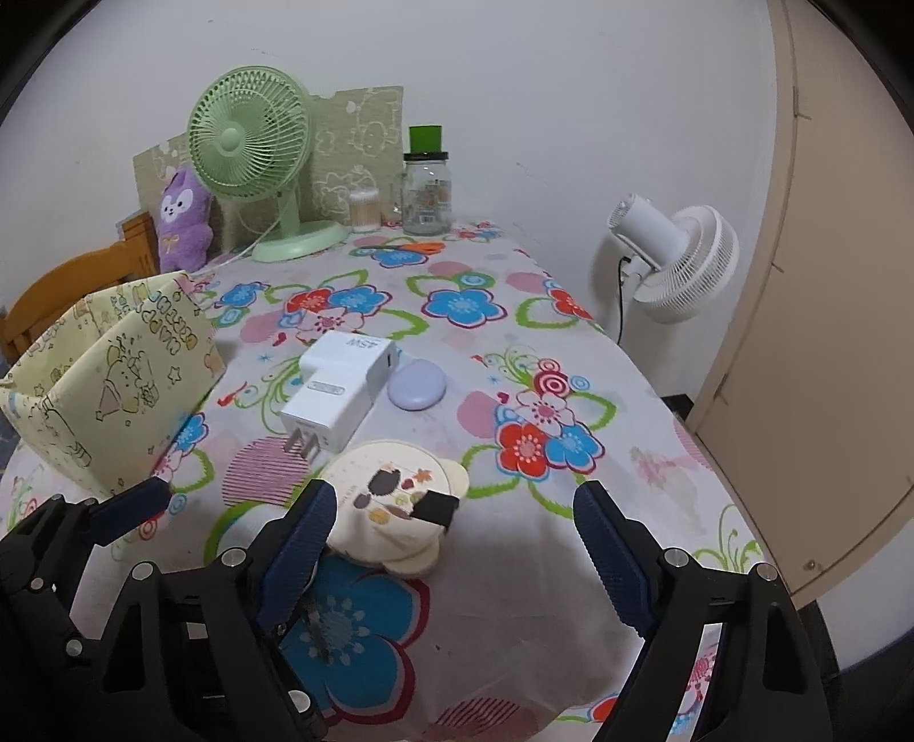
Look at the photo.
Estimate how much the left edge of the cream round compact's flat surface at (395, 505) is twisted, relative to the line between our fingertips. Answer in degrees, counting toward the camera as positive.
0
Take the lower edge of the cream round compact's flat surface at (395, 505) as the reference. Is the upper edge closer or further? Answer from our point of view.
further
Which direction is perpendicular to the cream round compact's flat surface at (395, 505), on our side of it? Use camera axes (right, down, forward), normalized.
x=0.01, y=-0.78, z=-0.62
